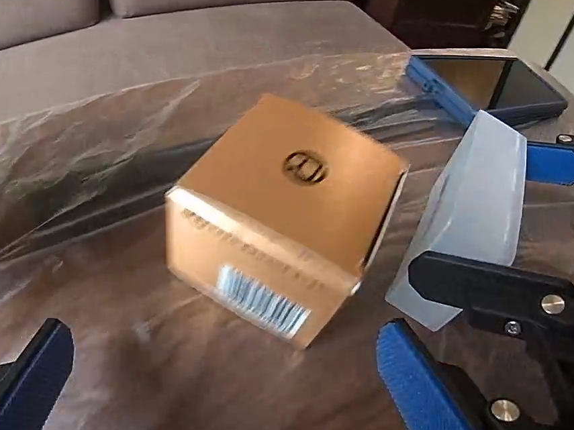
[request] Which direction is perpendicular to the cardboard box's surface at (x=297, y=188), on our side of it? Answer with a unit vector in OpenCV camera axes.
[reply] [0.16, -0.62, -0.77]
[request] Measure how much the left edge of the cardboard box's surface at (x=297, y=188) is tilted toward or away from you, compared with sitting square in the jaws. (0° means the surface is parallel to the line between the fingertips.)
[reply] Toward by 1°
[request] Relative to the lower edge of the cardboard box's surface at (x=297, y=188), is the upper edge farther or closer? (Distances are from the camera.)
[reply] Farther
